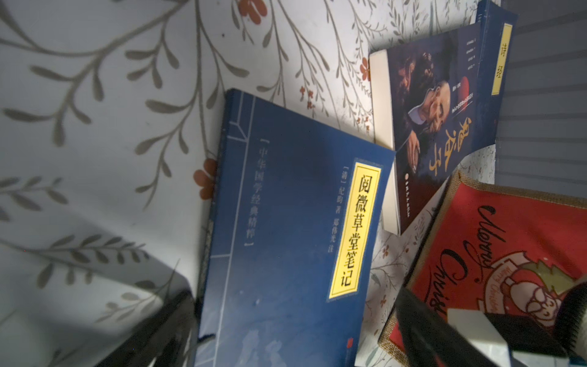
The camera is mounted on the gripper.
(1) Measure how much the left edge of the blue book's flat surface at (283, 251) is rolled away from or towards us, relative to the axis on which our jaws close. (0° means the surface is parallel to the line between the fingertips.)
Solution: 34 degrees towards
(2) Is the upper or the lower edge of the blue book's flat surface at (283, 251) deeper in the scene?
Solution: Lower
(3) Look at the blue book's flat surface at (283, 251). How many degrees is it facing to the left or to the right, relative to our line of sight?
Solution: 35 degrees right
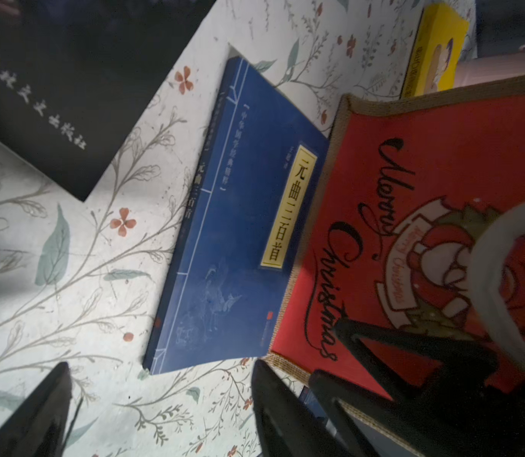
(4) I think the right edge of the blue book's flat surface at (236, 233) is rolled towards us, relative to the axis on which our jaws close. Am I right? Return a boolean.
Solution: False
